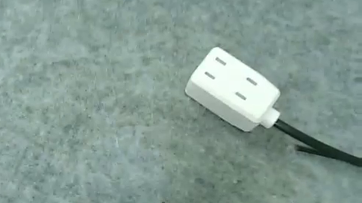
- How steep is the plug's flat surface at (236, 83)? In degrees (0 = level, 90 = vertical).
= 6°
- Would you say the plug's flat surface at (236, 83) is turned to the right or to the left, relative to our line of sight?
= to the right
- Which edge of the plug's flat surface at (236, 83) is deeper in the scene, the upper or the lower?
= the upper edge
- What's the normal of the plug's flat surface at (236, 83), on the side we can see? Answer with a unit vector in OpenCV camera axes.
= (0.17, -0.39, -0.90)
